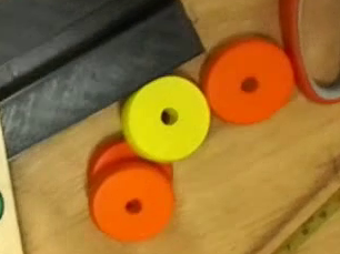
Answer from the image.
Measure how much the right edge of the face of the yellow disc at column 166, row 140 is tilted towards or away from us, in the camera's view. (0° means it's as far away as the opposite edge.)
Away from us by 16 deg

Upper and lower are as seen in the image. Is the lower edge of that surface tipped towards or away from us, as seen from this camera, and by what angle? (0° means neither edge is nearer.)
Away from us by 4 deg

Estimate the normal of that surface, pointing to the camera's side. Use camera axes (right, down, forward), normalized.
x=0.27, y=0.05, z=-0.96

